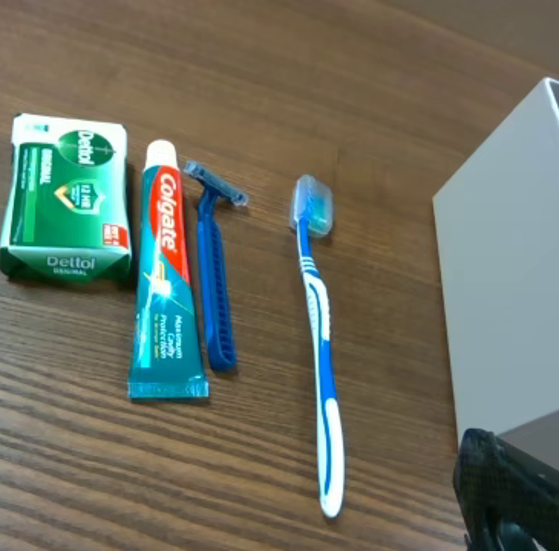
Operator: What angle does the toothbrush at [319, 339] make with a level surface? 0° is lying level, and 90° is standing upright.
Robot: 0 degrees
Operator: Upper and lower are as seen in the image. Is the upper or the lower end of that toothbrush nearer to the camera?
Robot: The lower end
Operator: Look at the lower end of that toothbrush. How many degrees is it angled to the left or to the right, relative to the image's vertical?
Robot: 6 degrees to the right
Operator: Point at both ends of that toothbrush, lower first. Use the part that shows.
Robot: [337, 518] and [302, 175]
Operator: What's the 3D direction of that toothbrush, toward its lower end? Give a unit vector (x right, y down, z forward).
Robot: (0.05, 0.81, -0.58)
